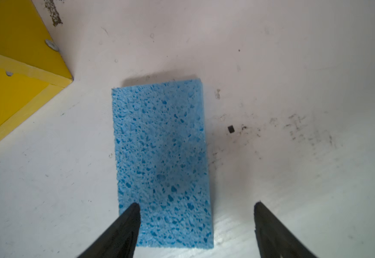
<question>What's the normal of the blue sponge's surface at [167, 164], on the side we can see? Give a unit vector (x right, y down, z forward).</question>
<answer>(-0.18, -0.01, -0.98)</answer>
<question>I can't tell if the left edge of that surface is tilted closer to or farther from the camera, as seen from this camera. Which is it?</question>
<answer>farther</answer>
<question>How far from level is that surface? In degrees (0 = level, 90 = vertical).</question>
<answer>1 deg</answer>
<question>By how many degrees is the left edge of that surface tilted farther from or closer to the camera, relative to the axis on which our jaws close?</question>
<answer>farther by 7 deg</answer>
